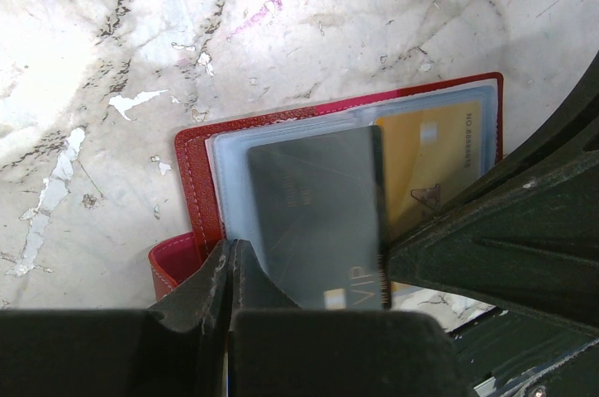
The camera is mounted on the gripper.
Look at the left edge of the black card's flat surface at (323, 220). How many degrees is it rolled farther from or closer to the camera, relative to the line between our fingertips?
12° closer to the camera.
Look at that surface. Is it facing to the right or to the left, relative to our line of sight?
To the right.
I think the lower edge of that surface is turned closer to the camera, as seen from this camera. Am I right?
No.
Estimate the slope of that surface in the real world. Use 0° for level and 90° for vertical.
4°.
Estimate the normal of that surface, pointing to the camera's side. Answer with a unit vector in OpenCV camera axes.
x=0.34, y=0.22, z=-0.91
